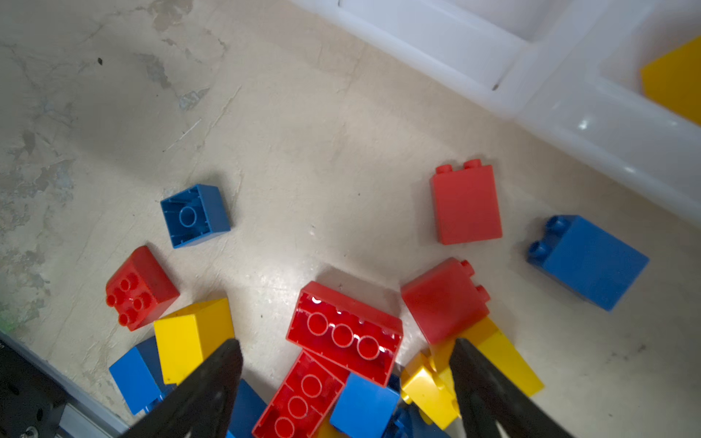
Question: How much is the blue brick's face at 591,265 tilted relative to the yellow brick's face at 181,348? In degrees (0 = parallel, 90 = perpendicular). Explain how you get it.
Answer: Normal (right, down, forward): x=-0.17, y=0.03, z=-0.99
Other normal: x=-0.15, y=0.02, z=-0.99
Result: 1°

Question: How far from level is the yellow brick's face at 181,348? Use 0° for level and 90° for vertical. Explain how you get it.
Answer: Normal (right, down, forward): x=-0.15, y=0.02, z=-0.99
Up: x=-0.17, y=0.02, z=-0.99
Result: 1°

